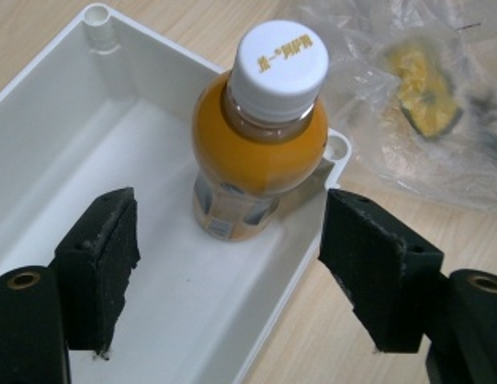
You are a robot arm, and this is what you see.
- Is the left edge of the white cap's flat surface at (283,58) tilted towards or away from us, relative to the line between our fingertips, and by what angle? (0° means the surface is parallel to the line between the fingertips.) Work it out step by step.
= Normal (right, down, forward): x=0.15, y=-0.29, z=-0.95
Line between the fingertips: x=0.99, y=0.00, z=0.14
Result: Towards us by 1 deg
